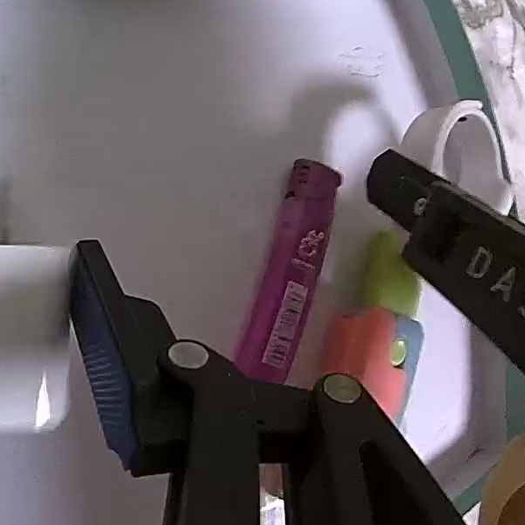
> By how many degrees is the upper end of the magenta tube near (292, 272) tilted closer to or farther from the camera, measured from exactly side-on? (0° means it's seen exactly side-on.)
13° farther from the camera
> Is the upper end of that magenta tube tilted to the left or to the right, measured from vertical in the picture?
to the right
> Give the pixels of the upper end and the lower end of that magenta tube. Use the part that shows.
(319, 162) and (256, 379)
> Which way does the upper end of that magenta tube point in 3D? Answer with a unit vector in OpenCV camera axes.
x=0.27, y=-0.94, z=0.23
